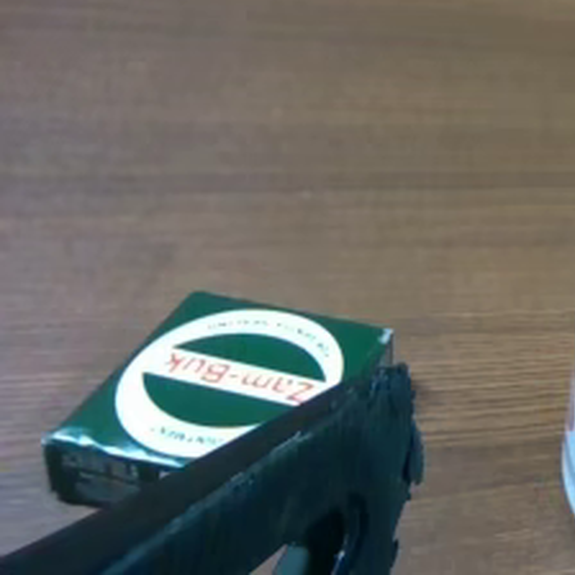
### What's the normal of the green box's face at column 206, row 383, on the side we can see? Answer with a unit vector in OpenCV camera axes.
x=-0.07, y=-0.72, z=-0.69

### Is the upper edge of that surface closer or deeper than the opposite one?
Deeper

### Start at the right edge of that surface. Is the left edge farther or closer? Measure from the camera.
Farther

